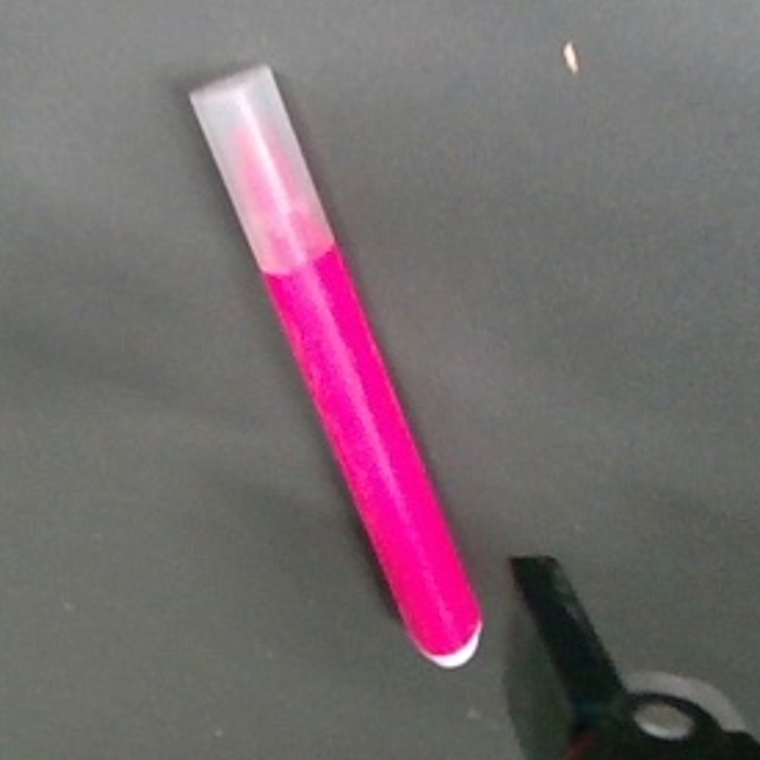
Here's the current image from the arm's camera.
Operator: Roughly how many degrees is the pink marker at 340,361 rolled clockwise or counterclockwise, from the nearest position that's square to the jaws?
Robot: 20° counterclockwise
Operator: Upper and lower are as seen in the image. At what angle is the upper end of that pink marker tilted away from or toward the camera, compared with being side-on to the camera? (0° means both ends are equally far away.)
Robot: 25° toward the camera
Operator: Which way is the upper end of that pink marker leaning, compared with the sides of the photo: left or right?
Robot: left
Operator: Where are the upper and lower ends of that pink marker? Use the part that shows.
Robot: 226,77 and 462,663
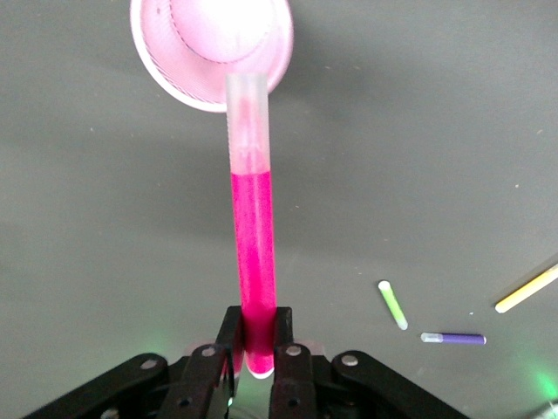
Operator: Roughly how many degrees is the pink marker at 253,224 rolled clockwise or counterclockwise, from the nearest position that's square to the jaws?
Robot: 0°
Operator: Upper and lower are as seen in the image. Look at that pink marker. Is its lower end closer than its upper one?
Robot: nope
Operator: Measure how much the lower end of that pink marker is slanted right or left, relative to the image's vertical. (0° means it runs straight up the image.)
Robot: 3° right
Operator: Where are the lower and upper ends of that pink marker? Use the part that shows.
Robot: 261,377 and 245,73
